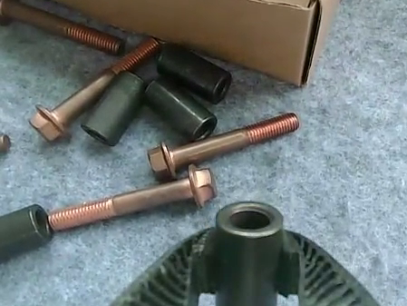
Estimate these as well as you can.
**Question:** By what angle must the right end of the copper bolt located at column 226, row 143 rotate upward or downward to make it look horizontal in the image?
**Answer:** Turn it downward by 18°.

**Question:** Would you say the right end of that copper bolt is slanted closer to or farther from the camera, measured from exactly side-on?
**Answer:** Farther from the camera.

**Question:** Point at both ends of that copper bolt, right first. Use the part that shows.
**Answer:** column 298, row 119 and column 150, row 167

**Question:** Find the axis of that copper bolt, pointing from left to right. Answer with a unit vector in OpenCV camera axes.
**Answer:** (0.94, -0.31, 0.13)

